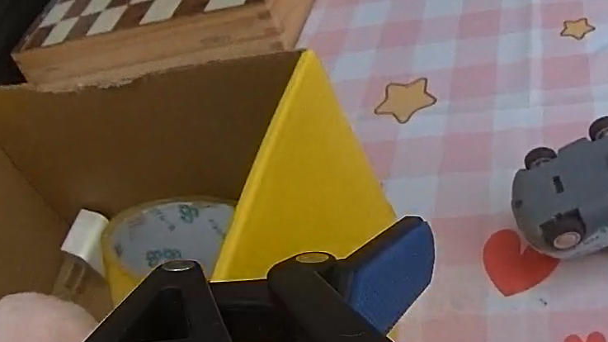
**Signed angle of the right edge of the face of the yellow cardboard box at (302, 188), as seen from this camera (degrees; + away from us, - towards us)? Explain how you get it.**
Normal (right, down, forward): (0.87, -0.02, -0.49)
Result: 61

